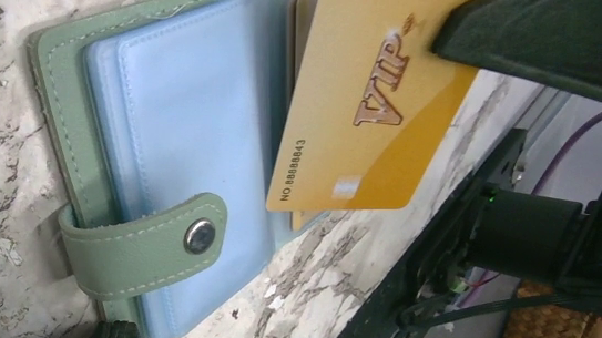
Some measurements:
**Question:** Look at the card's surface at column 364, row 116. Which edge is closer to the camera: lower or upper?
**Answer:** the upper edge

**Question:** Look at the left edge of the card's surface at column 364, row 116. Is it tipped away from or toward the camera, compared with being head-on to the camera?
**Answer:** toward the camera

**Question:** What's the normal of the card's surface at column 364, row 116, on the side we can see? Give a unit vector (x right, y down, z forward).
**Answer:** [0.31, 0.55, -0.77]

